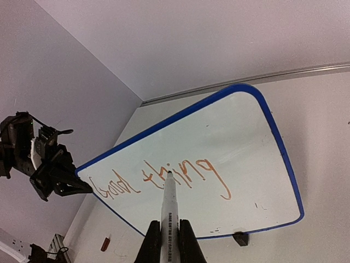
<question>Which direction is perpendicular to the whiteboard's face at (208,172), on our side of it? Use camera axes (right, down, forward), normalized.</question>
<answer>x=-0.28, y=0.52, z=-0.81</answer>
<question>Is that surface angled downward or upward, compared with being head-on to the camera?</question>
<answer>Down</answer>
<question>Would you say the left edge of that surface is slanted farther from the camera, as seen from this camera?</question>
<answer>Yes</answer>
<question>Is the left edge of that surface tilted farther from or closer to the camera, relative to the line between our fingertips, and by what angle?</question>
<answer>18 degrees farther</answer>
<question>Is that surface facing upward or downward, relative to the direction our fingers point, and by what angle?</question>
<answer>7 degrees down</answer>
